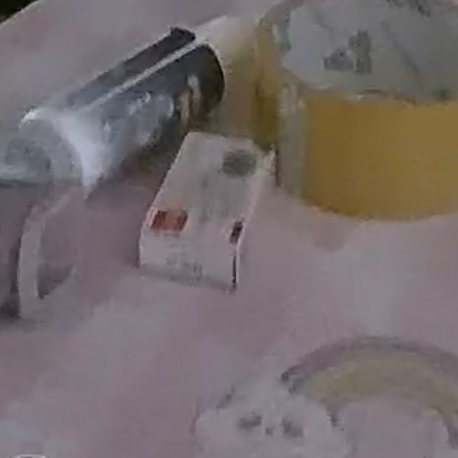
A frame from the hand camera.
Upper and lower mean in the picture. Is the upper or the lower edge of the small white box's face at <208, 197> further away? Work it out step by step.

Normal (right, down, forward): x=0.00, y=-0.76, z=-0.65
Result: Upper

